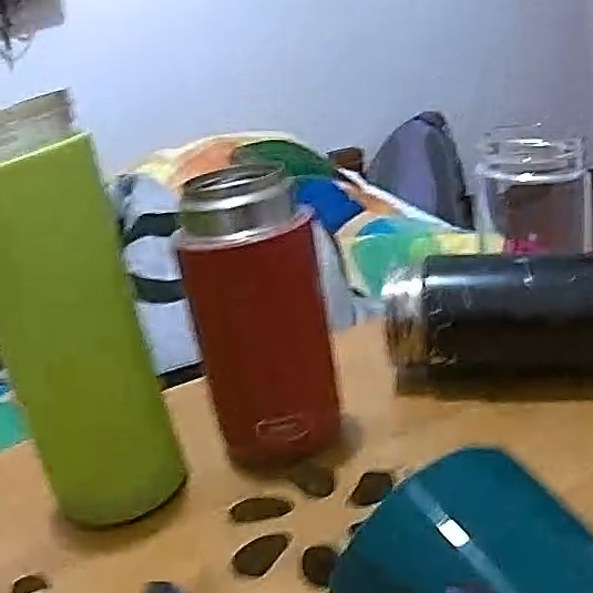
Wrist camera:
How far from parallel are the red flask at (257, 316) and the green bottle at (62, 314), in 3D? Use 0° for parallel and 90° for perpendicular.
3°

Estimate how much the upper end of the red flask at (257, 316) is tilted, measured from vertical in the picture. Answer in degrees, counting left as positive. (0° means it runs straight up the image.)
11

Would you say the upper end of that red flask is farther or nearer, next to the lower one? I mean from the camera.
nearer

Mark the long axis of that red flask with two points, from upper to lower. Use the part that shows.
(228, 167) and (287, 464)

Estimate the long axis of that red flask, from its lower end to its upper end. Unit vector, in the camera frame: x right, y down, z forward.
x=-0.16, y=-0.94, z=-0.31

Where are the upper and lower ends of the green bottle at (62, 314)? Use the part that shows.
(9, 105) and (129, 521)

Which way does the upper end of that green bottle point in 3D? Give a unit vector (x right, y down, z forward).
x=-0.14, y=-0.93, z=-0.35

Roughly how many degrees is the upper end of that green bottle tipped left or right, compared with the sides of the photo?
left by 16°

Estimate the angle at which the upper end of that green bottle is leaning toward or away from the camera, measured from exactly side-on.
toward by 19°

